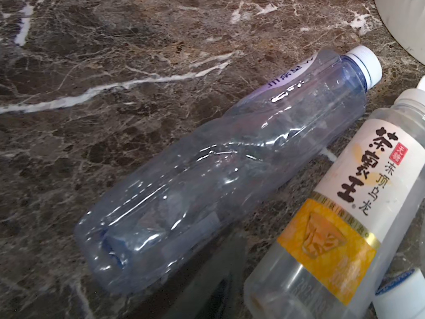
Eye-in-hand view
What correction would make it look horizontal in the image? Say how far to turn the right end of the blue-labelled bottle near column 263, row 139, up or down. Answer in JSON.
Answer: {"turn": "down", "degrees": 37}
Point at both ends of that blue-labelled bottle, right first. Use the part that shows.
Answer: column 374, row 54 and column 90, row 270
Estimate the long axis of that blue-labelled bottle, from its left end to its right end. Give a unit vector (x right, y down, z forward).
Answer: [0.81, -0.58, -0.07]
